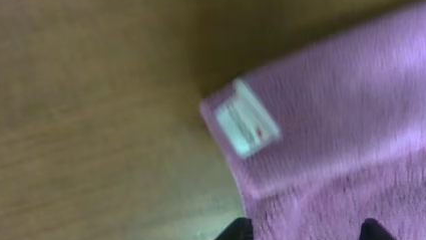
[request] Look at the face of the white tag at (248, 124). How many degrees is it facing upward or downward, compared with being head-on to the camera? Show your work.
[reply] Normal (right, down, forward): (-0.09, 0.06, -0.99)
Result: 4 degrees downward
